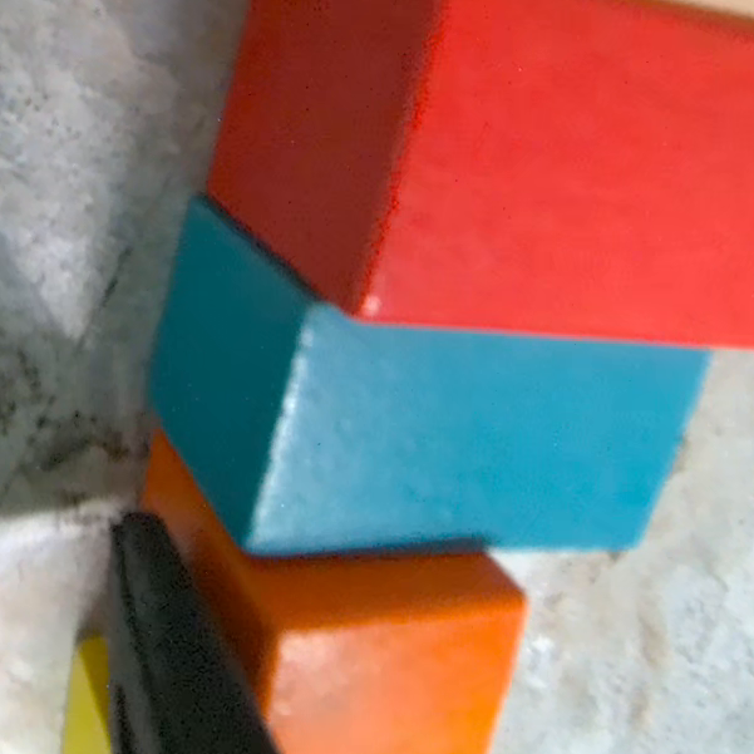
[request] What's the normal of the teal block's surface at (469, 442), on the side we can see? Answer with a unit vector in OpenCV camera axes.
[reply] x=0.54, y=0.51, z=-0.67
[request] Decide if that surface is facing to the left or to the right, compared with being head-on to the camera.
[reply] right
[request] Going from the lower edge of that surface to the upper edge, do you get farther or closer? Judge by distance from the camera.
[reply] closer
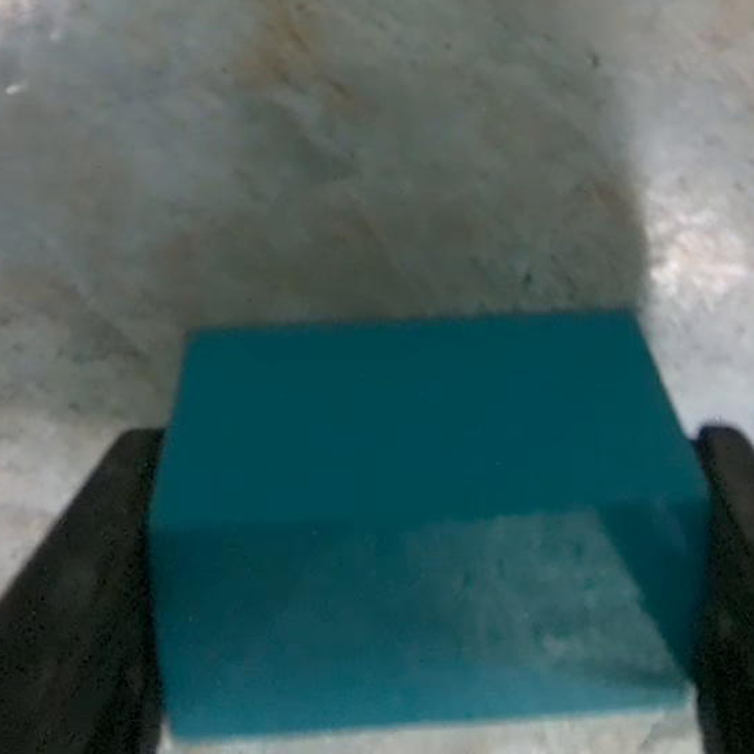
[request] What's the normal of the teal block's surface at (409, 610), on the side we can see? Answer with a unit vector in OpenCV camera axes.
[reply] x=0.03, y=0.55, z=-0.83
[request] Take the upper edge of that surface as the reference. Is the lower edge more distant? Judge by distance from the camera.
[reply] yes
